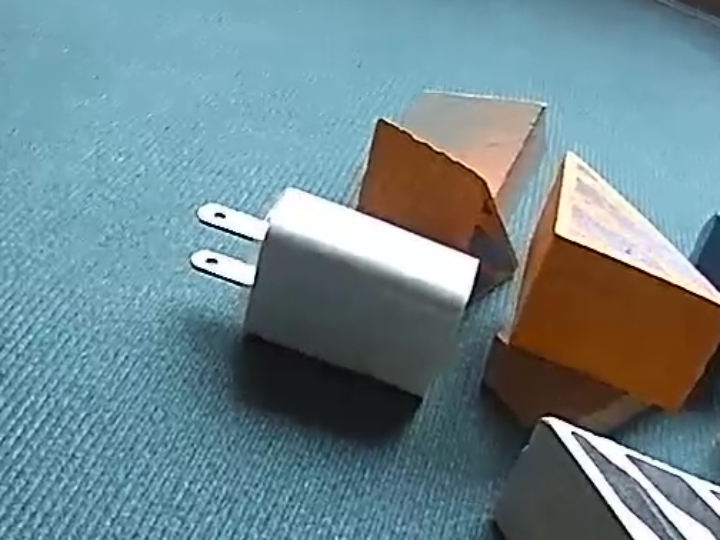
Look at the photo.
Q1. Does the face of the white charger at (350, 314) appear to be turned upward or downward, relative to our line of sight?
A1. Downward.

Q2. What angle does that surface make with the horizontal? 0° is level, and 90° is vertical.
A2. 85 degrees.

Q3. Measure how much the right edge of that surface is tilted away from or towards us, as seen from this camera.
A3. Towards us by 15 degrees.

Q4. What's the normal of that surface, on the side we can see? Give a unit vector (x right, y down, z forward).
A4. (-0.21, 0.48, -0.85)

